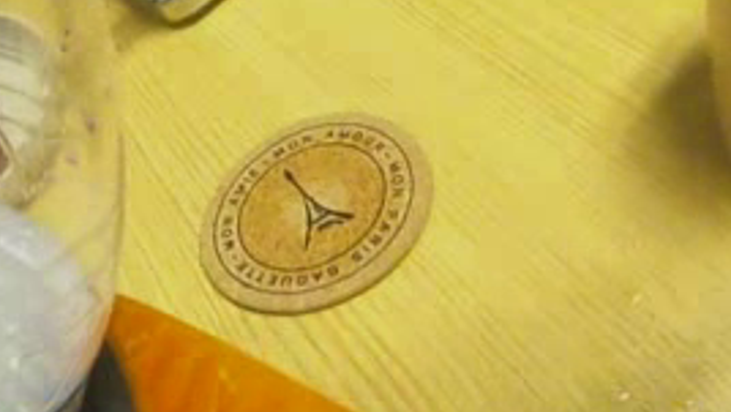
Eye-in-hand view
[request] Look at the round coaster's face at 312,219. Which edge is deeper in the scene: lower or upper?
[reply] Upper.
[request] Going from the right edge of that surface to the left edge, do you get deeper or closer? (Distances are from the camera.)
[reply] Deeper.
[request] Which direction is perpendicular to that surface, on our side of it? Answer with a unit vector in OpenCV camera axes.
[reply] [-0.36, -0.55, -0.76]
